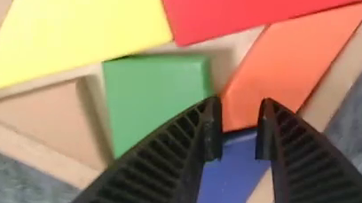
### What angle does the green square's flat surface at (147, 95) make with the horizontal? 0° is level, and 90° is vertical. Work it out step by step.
Normal (right, down, forward): x=-0.23, y=0.33, z=-0.92
Up: x=-0.08, y=0.33, z=-0.94
Result: 9 degrees.

